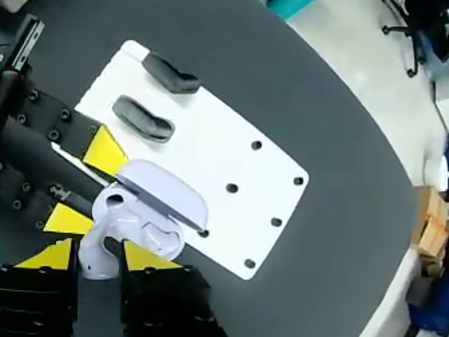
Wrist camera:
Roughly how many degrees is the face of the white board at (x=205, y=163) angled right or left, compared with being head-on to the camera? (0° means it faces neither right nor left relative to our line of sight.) right by 19°
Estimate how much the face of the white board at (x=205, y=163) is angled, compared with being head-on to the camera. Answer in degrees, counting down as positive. -2
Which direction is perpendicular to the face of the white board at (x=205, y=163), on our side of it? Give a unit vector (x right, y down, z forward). [0.38, -0.01, -0.92]
